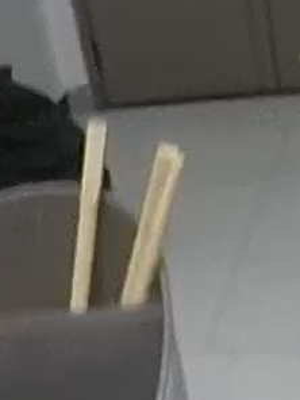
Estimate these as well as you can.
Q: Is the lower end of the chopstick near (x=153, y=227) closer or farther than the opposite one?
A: farther
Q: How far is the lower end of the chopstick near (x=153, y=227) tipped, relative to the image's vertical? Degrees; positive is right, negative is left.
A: -14
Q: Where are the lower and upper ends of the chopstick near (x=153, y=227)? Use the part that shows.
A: (x=132, y=309) and (x=174, y=144)
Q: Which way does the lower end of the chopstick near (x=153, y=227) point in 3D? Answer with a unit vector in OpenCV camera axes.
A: x=-0.23, y=0.90, z=0.36
